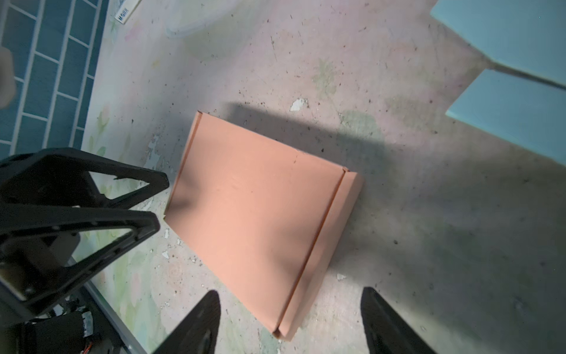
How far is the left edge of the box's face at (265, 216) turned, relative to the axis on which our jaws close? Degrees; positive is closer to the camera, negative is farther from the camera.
-30
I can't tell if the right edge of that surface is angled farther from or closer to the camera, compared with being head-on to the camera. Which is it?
Closer.
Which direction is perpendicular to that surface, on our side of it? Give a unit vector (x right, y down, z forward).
(-0.51, -0.16, -0.84)
